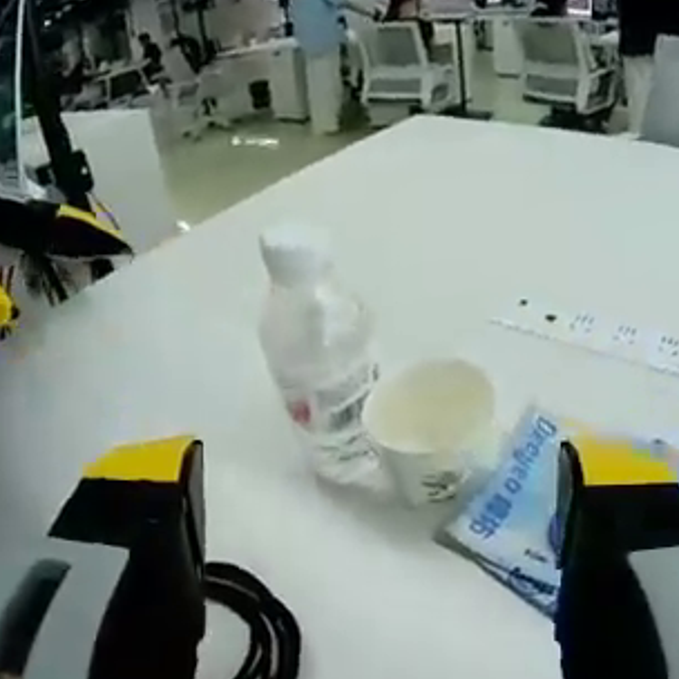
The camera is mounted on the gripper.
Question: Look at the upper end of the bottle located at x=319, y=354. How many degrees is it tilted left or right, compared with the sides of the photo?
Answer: 13 deg left

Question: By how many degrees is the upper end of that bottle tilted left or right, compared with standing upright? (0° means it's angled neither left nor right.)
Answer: 1 deg right

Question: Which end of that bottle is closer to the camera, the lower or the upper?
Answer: the upper end

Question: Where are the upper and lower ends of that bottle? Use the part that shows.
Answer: x=292, y=223 and x=351, y=484

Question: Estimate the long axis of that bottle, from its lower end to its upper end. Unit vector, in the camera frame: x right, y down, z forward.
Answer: (-0.16, -0.84, -0.51)

